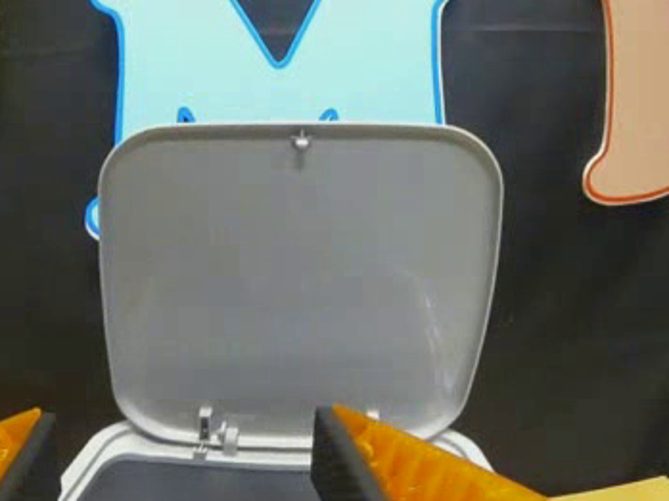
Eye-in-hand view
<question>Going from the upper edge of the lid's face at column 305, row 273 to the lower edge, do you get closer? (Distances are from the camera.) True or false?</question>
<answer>False.</answer>
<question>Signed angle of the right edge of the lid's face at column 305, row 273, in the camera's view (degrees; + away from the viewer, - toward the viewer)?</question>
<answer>3</answer>
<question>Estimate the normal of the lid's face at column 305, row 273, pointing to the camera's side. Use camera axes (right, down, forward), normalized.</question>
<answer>x=0.10, y=0.36, z=-0.93</answer>
